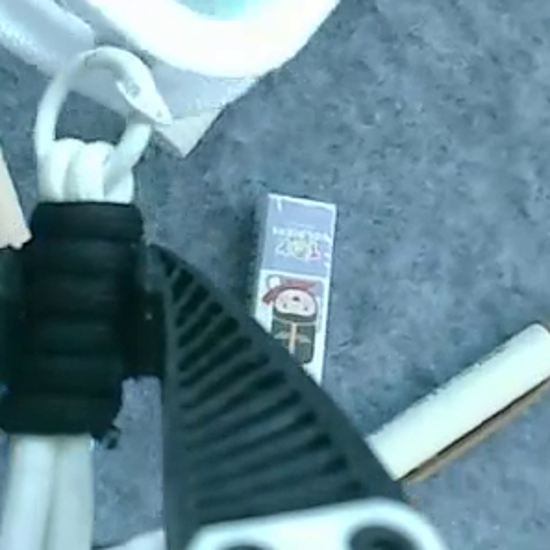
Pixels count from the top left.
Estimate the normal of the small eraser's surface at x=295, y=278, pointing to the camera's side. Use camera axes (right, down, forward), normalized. (0.23, -0.02, -0.97)
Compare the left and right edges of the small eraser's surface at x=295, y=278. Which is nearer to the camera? Left.
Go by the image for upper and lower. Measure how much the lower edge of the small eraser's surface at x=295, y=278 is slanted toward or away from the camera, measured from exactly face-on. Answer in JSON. {"direction": "toward", "degrees": 1}
